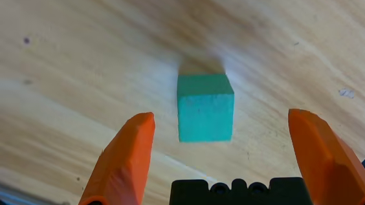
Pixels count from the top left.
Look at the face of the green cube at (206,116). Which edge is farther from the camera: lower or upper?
lower
